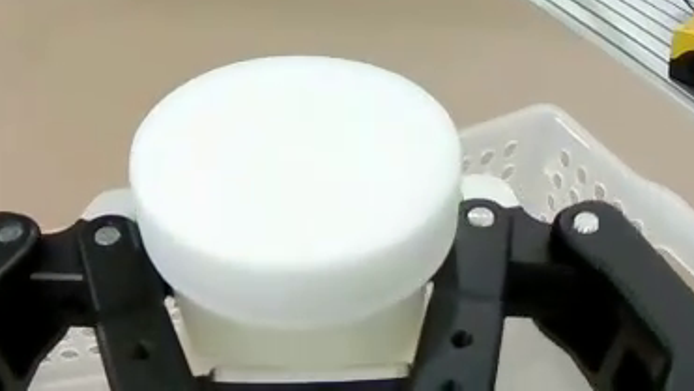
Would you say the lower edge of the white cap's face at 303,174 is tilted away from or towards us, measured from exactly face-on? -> Towards us.
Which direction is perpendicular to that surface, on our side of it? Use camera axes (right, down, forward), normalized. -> x=-0.05, y=-0.70, z=-0.72
